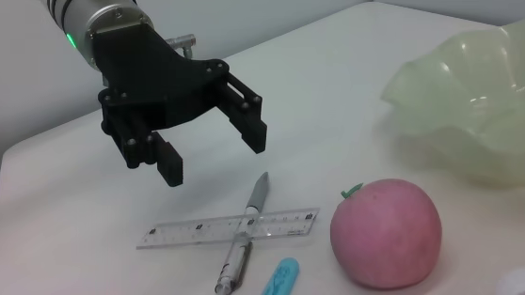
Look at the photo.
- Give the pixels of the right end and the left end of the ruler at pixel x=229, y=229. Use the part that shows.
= x=319, y=220 and x=136, y=239
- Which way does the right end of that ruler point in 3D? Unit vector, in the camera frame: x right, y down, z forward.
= (0.88, -0.15, -0.46)
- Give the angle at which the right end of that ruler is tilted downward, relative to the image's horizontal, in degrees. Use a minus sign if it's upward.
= -6
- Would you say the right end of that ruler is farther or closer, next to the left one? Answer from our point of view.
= Closer.
